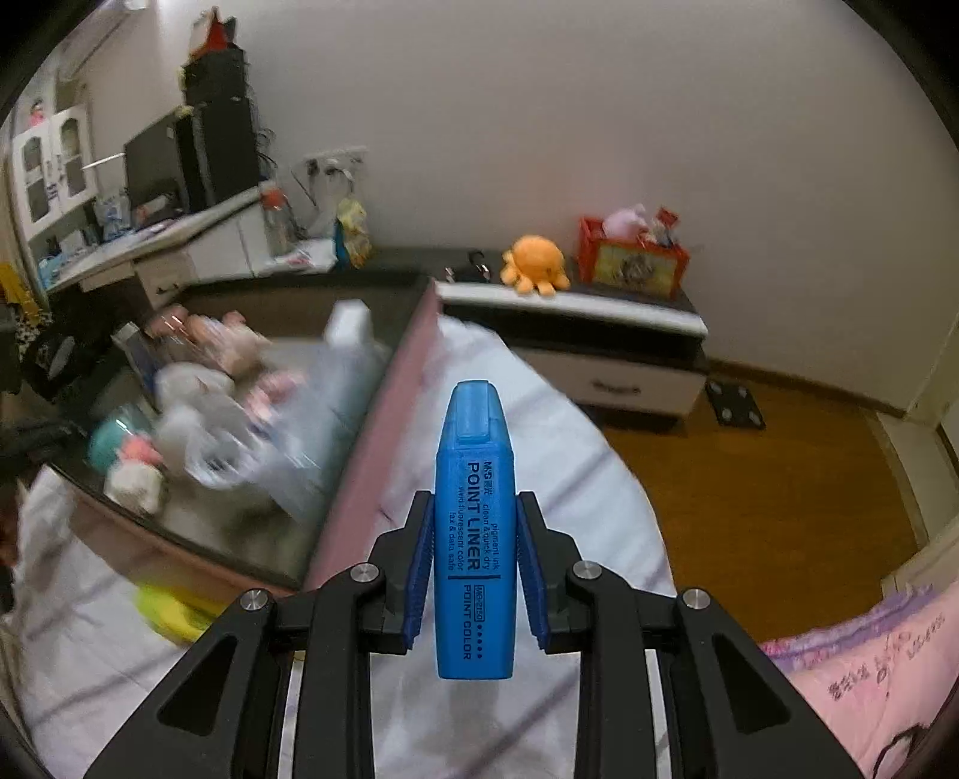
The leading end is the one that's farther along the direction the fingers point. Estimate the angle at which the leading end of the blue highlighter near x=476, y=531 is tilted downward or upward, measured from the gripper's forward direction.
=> upward by 42°
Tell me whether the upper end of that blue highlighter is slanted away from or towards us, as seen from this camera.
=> away from us
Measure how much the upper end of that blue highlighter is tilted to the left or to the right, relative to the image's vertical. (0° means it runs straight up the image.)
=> to the left by 1°
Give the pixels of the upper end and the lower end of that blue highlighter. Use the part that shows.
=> x=474, y=380 and x=477, y=679
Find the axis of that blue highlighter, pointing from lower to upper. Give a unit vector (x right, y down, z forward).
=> x=-0.02, y=-0.81, z=0.59
